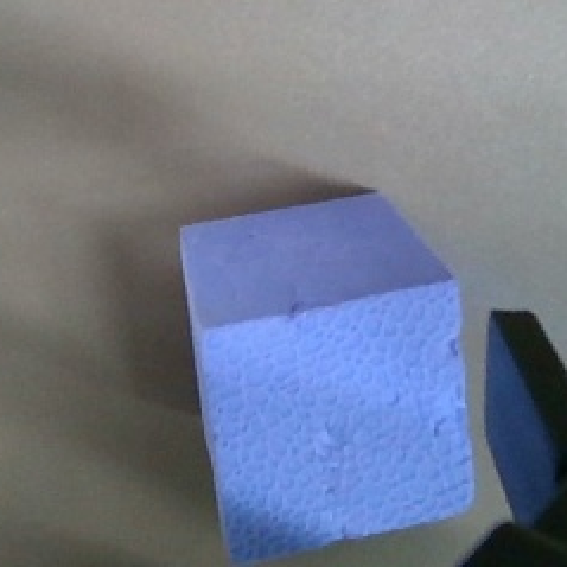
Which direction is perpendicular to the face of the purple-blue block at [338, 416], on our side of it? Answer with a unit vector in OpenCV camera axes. [0.20, 0.39, -0.90]
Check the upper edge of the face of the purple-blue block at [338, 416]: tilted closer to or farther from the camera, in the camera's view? closer
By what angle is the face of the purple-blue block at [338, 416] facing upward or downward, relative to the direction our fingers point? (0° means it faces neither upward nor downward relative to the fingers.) 2° down
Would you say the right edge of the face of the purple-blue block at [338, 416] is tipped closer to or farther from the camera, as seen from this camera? farther
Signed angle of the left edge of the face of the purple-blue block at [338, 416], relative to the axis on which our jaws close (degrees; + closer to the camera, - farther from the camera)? 11
